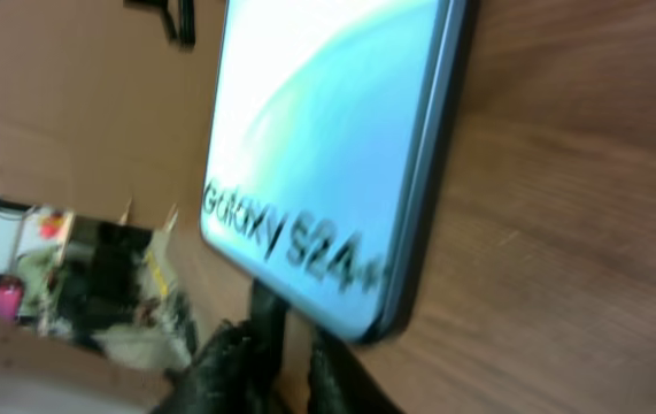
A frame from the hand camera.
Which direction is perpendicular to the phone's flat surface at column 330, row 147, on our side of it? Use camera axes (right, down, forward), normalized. x=-0.72, y=-0.05, z=-0.69
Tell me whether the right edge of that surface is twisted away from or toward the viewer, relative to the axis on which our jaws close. Toward
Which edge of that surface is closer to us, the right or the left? Right
